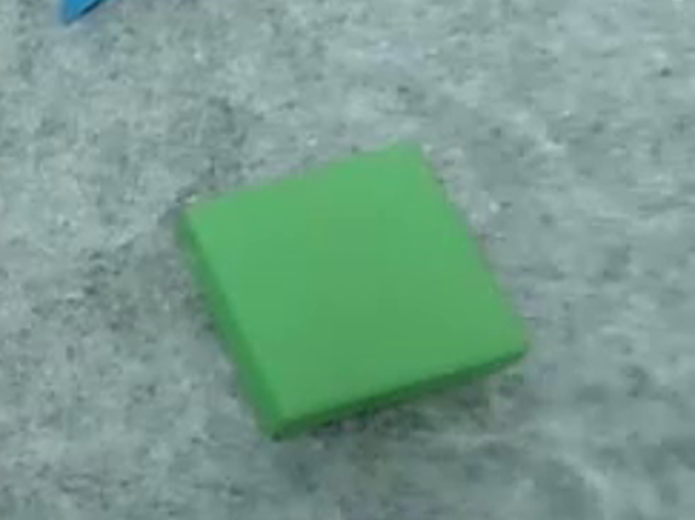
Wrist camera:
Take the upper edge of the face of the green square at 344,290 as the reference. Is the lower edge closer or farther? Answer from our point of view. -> Closer
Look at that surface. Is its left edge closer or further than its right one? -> Closer
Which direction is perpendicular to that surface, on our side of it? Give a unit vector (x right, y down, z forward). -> [0.20, -0.46, -0.86]
